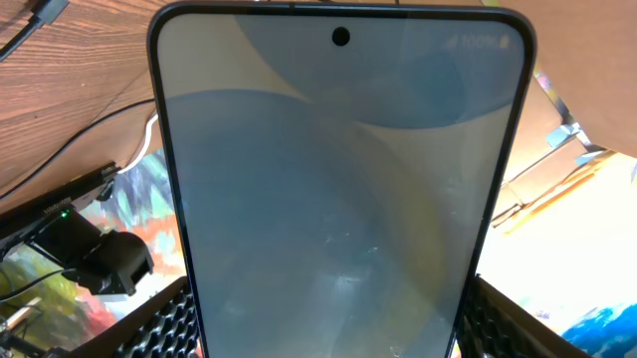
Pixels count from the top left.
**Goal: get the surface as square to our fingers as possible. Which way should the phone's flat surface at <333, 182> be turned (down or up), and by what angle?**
turn it down by 2 deg

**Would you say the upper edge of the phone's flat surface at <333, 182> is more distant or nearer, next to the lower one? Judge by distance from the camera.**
nearer

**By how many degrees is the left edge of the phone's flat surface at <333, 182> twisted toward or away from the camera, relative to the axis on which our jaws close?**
away by 1 deg

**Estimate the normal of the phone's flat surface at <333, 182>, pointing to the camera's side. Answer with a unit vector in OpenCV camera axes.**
(-0.03, 0.40, -0.91)

